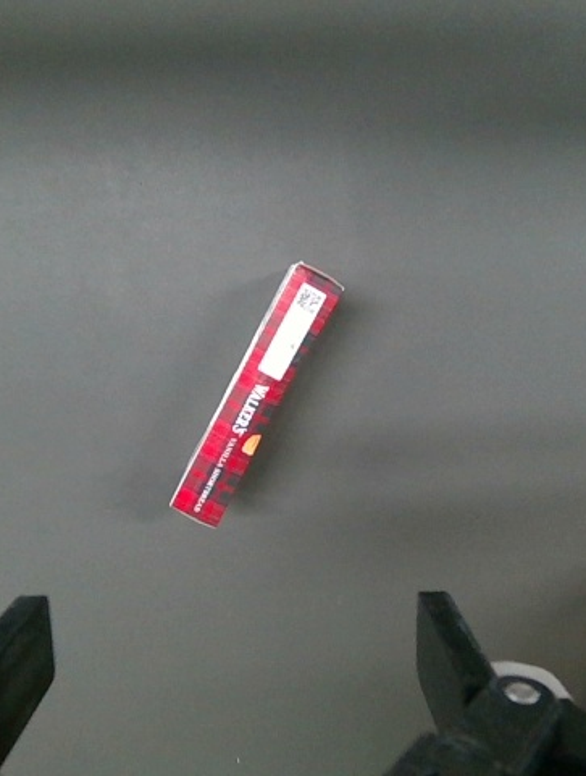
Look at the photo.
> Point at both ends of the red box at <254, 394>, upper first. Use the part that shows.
<317, 270> and <191, 518>
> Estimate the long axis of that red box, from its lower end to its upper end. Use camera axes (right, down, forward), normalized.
x=0.46, y=-0.87, z=-0.16
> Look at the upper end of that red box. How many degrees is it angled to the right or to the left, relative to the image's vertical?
27° to the right
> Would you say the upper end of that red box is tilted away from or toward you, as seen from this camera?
Toward me
